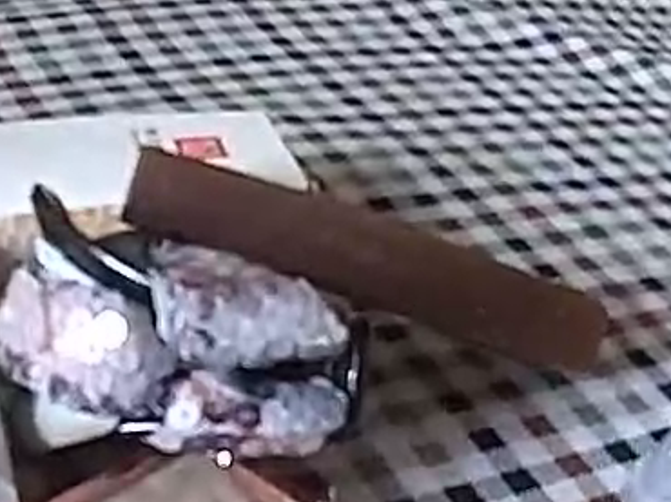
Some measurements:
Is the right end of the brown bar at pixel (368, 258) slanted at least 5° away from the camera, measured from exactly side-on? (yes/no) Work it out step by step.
Ends: right (601, 347); left (132, 178)
Axis, left to right (right, down, forward): (0.92, 0.32, 0.24)
Result: Yes.

